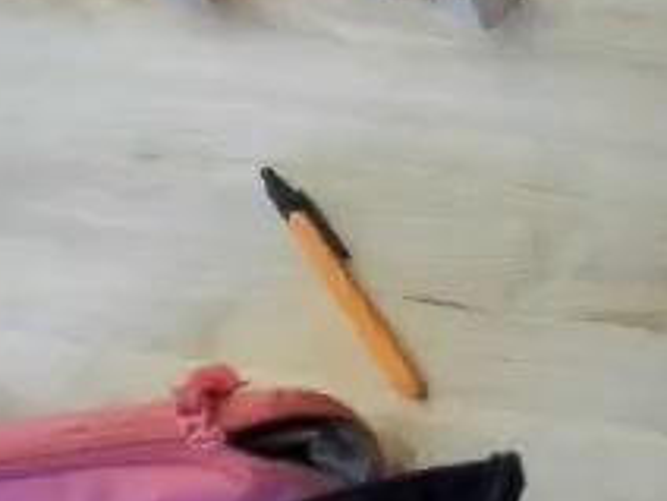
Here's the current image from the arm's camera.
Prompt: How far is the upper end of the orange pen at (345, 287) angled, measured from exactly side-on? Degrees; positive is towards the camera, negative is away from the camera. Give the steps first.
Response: Ends: upper (269, 166); lower (418, 401)
Axis, lower to upper (right, down, forward): x=-0.41, y=-0.68, z=0.61
Result: -36

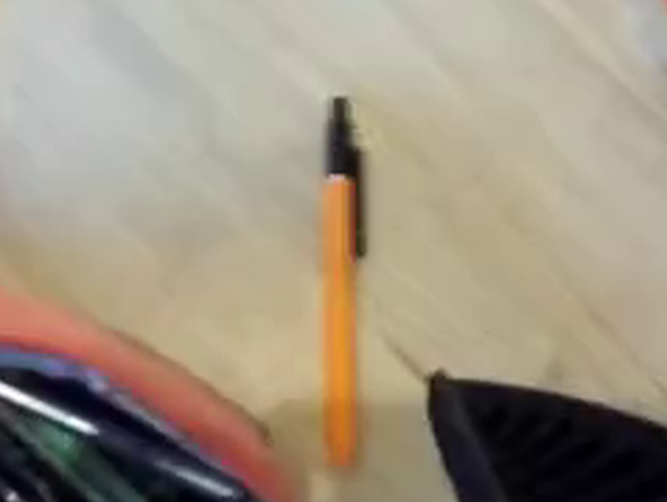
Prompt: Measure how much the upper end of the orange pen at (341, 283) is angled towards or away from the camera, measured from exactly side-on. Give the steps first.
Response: Ends: upper (342, 99); lower (340, 467)
Axis, lower to upper (right, down, forward): x=0.00, y=-0.99, z=0.14
Result: 6° away from the camera

